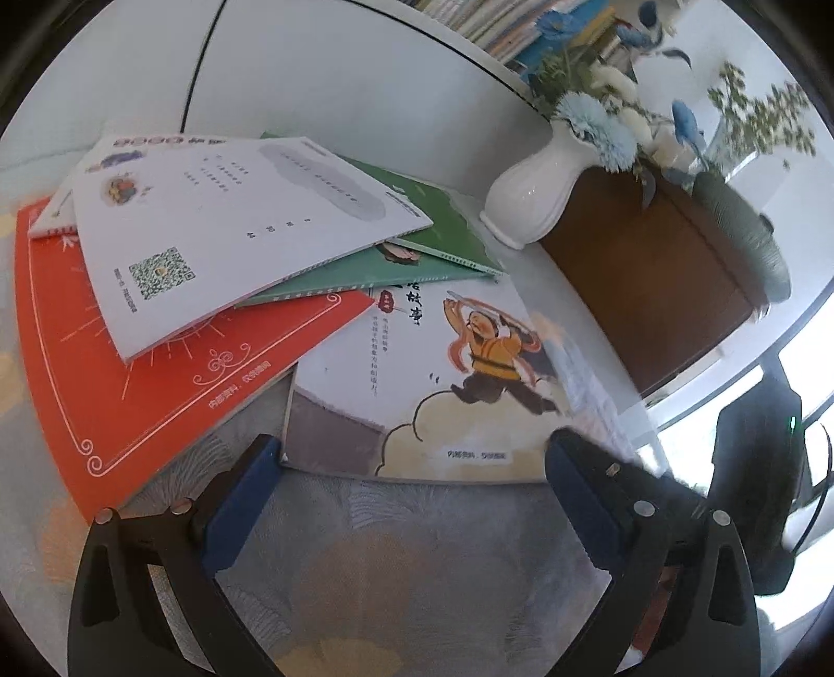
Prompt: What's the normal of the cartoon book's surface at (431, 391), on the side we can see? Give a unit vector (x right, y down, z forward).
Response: [0.48, -0.57, -0.67]

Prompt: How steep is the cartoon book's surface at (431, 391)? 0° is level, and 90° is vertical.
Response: 1°

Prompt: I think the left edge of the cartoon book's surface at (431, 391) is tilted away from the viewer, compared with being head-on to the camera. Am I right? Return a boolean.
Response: false

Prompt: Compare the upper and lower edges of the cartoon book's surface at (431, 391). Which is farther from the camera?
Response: upper

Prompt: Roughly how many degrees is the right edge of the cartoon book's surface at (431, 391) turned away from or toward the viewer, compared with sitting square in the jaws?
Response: away by 27°

